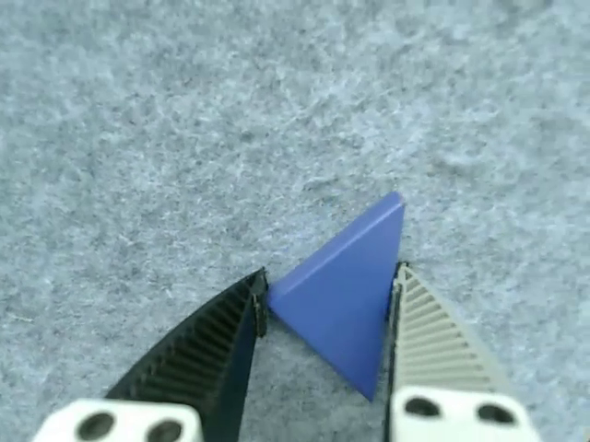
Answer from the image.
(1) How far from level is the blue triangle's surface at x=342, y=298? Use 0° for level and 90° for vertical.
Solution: 4°
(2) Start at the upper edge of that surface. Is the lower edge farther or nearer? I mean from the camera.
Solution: Farther
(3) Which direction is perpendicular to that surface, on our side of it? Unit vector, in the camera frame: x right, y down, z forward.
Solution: [0.04, 0.38, -0.93]
